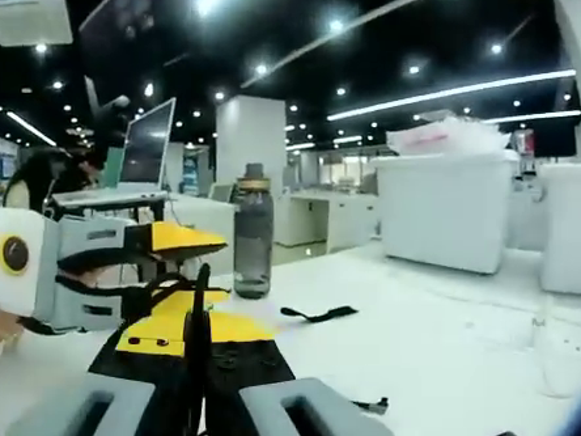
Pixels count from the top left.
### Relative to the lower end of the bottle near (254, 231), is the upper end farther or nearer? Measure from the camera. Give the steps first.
Ends: upper (254, 164); lower (251, 298)
Axis, lower to upper (right, down, forward): (0.02, -0.99, -0.11)
Result: Nearer.

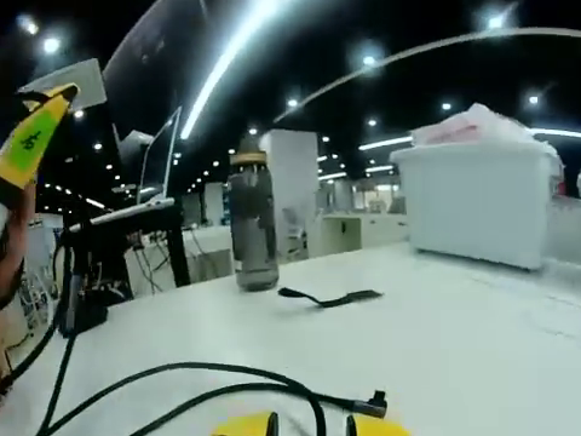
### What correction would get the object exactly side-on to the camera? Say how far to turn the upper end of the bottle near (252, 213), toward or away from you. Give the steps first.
Ends: upper (250, 137); lower (258, 290)
Axis, lower to upper (right, down, forward): (-0.05, -1.00, 0.01)
Result: Turn it toward me by 2 deg.

